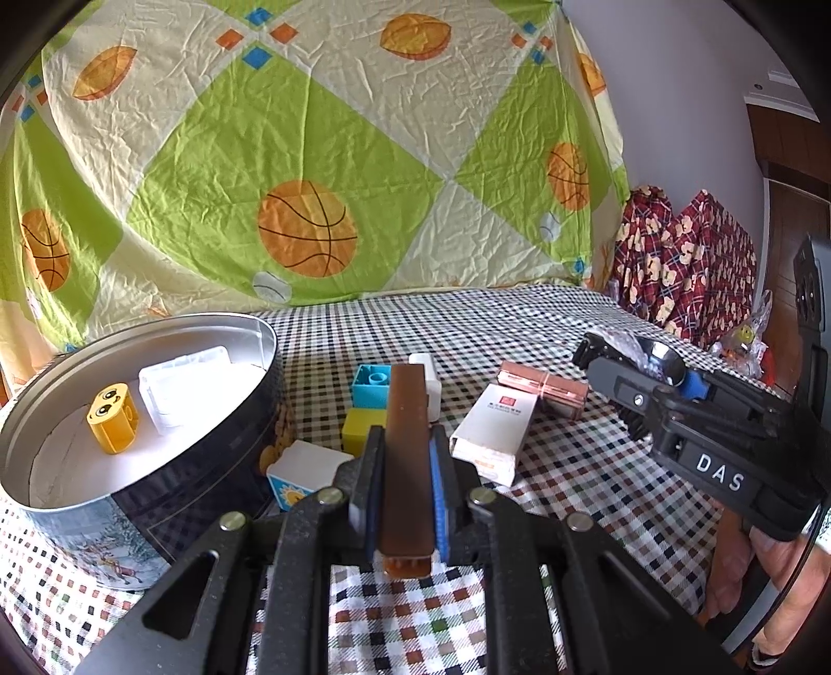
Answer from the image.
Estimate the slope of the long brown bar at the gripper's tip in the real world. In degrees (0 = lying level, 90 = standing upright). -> 11 degrees
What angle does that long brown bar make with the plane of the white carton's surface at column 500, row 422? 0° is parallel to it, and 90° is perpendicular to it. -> 11 degrees
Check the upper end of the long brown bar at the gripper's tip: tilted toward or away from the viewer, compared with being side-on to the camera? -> Away
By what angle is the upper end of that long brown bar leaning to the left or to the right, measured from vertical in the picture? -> 0 degrees
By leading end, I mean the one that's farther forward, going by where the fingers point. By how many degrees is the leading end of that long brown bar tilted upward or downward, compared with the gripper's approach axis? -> Up by 21 degrees
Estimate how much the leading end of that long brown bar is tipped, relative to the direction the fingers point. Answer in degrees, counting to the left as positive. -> -1
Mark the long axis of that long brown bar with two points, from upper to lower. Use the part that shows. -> column 407, row 364 and column 408, row 577
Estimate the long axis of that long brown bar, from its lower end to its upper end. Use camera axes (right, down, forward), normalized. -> (-0.02, -0.55, 0.83)
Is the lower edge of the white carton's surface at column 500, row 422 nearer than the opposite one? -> Yes
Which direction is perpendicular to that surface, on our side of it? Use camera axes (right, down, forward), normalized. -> (0.04, -0.92, -0.38)
